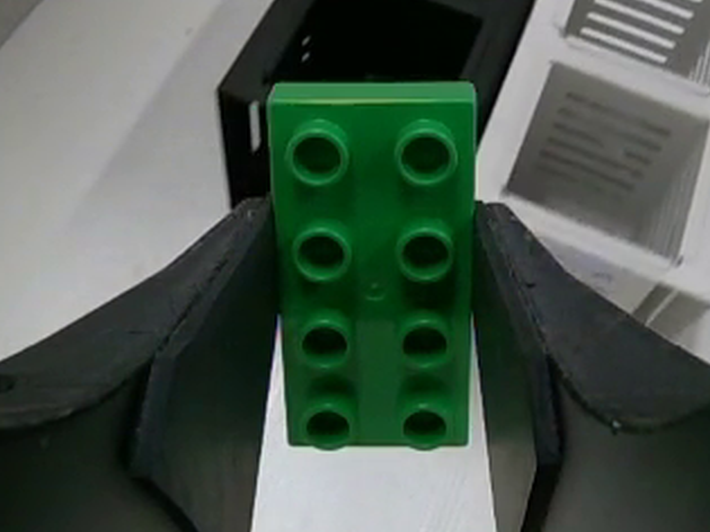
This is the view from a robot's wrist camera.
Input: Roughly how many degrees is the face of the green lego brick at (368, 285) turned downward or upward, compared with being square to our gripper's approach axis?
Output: up by 31°
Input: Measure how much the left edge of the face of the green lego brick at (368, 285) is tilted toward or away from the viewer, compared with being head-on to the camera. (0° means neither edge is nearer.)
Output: away by 5°
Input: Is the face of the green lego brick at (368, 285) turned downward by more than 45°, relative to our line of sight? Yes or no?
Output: no
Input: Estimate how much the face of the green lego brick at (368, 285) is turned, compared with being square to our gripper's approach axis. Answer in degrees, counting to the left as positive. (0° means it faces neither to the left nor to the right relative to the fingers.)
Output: 2
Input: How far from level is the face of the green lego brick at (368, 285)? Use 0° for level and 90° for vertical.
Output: 55°
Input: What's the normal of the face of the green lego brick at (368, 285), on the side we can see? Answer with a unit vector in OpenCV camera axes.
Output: x=-0.09, y=0.48, z=-0.87
